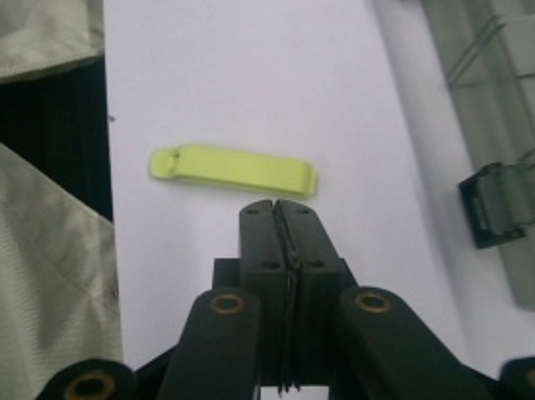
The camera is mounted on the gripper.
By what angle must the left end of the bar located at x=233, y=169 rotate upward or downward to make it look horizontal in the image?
turn it downward by 8°
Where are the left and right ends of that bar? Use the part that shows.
x=149, y=157 and x=317, y=180
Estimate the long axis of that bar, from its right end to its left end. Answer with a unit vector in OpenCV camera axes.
[-0.99, -0.14, 0.01]
